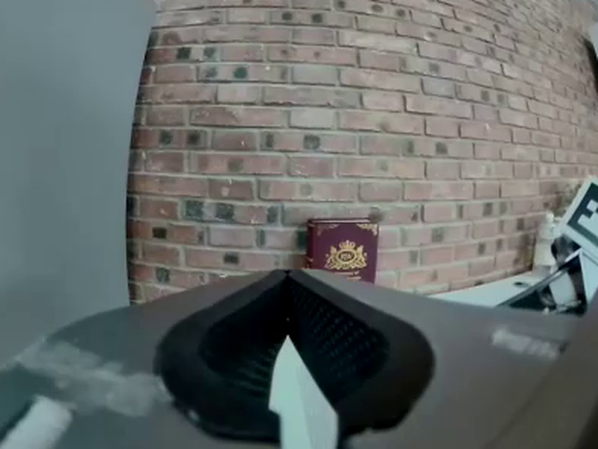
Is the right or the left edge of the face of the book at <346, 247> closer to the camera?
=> Left.
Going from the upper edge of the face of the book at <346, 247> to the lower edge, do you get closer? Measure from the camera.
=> No.
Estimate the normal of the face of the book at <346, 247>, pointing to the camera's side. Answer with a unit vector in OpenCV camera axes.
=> (0.13, 0.19, -0.97)
